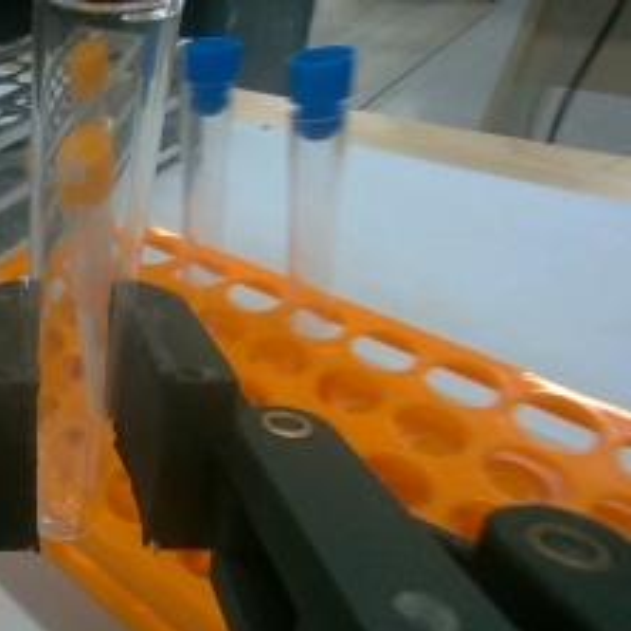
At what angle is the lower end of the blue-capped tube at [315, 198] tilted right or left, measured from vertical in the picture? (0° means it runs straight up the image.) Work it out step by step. Ends: lower [306, 336]; upper [325, 46]
Result: 4° left
